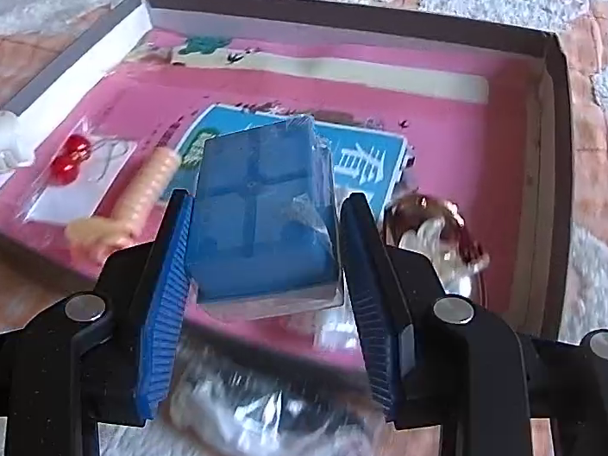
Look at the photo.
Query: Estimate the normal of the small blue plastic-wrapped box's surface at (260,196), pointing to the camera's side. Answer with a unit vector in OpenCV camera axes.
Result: x=-0.21, y=-0.51, z=-0.83
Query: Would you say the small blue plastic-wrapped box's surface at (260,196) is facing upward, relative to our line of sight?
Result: yes
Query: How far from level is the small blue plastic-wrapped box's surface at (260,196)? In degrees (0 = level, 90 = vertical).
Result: 9°
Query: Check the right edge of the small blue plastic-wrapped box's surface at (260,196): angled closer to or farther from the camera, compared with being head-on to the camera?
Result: closer
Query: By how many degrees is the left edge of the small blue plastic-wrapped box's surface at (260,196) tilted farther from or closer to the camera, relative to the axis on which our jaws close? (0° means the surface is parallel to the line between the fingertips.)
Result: 15° farther
